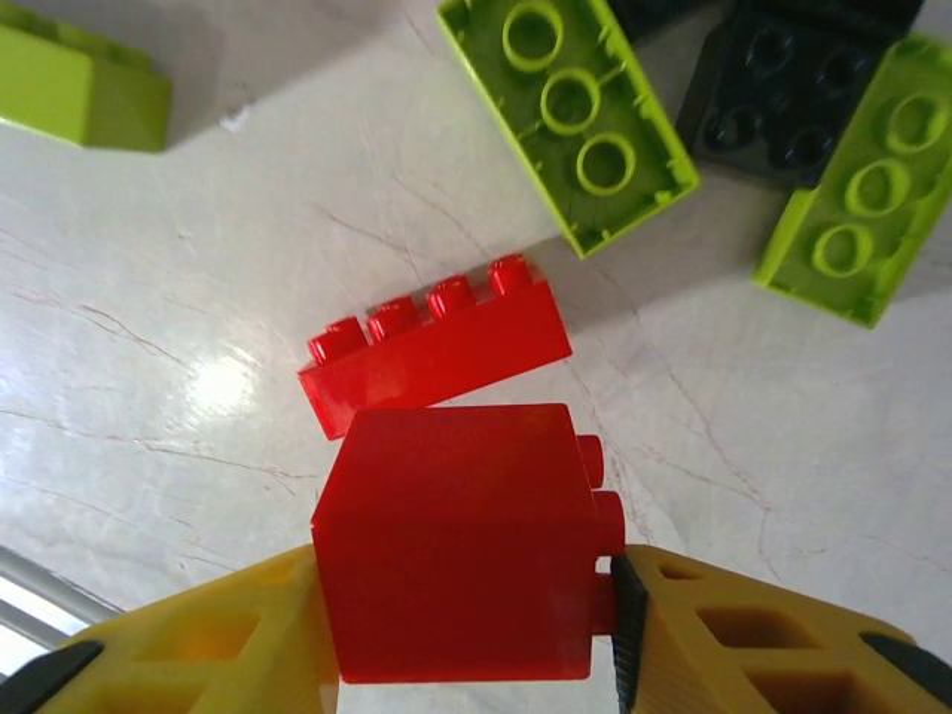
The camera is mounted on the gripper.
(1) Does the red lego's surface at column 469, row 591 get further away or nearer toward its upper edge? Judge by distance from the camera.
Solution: Nearer.
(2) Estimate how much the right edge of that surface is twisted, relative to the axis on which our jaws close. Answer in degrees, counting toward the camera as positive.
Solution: -1
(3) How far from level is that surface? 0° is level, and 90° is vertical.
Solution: 4°.
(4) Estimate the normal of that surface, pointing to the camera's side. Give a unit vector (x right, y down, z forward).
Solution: [0.02, 0.33, -0.94]
